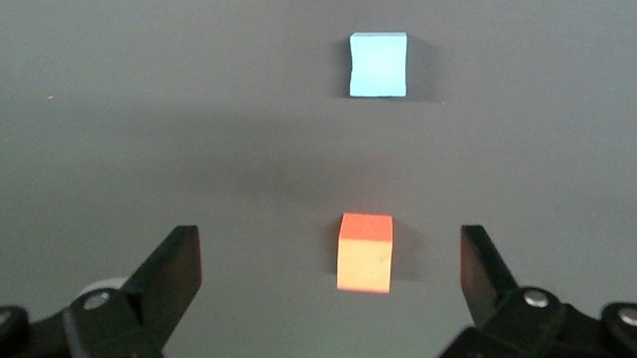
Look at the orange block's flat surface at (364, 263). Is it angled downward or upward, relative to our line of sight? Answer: Down.
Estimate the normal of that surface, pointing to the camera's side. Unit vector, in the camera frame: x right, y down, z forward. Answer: x=-0.15, y=0.33, z=-0.93
